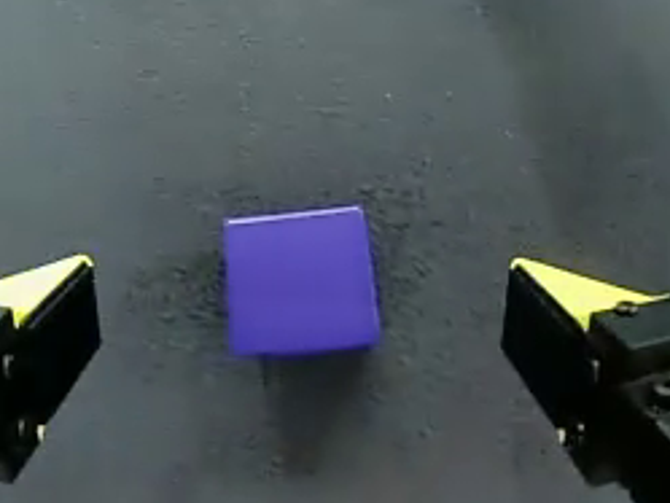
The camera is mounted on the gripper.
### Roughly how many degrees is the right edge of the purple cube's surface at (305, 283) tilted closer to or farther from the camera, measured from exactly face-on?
4 degrees closer.

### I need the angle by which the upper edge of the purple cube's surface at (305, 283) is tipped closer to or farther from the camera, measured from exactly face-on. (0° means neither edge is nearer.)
6 degrees farther.

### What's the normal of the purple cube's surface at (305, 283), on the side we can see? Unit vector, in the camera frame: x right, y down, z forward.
[-0.03, -0.16, -0.99]

